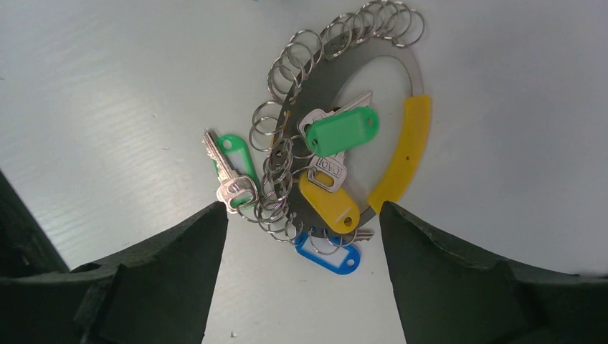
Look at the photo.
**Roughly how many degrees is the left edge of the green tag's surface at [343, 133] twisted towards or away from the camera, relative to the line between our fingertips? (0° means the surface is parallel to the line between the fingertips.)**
Towards the camera by 19°.

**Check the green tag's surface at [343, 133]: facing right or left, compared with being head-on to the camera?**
Right.

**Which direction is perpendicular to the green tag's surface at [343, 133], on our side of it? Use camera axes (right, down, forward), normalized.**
x=0.32, y=0.10, z=-0.94

